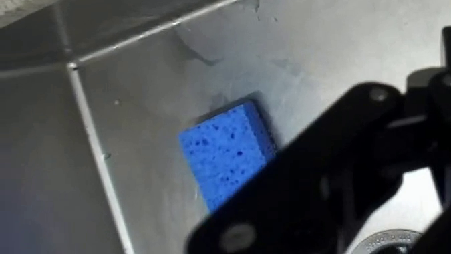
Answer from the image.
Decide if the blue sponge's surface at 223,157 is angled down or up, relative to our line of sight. Down.
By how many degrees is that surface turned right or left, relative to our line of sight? Left by 41 degrees.
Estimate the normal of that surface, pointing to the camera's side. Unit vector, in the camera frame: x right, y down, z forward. (-0.62, 0.31, -0.72)
